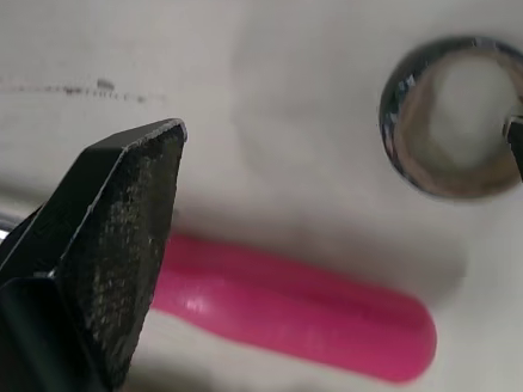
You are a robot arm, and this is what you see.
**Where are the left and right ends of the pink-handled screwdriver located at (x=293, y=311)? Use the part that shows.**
(x=158, y=270) and (x=435, y=353)

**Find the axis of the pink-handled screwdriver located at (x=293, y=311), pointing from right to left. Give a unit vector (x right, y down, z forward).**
[-0.95, -0.31, -0.06]

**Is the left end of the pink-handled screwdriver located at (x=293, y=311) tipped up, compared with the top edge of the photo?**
Yes

